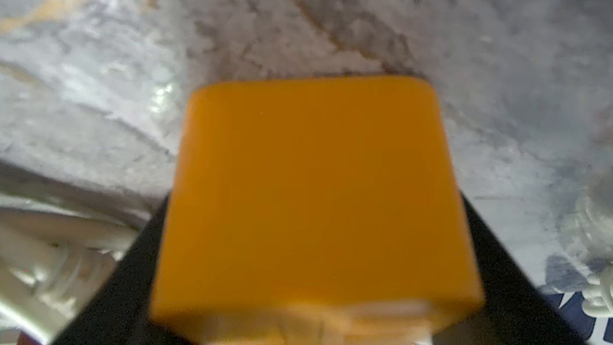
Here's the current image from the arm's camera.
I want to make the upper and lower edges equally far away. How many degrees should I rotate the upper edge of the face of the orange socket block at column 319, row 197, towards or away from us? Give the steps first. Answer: Normal (right, down, forward): x=0.00, y=-0.14, z=-0.99
Result: turn it towards us by 5°
